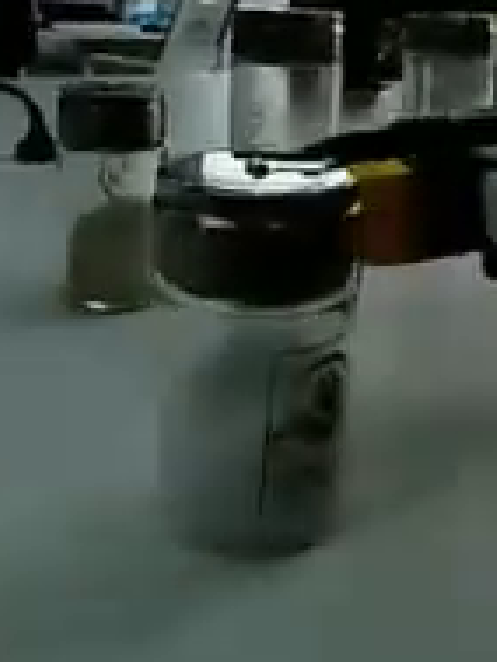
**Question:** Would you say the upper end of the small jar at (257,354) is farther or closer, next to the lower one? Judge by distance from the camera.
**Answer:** Closer.

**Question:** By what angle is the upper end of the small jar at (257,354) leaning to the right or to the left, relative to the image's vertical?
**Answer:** Left by 2°.

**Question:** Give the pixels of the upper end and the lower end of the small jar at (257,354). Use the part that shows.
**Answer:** (252,152) and (263,554)

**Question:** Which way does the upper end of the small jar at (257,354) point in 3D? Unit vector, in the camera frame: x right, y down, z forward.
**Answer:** (-0.03, -0.91, -0.41)

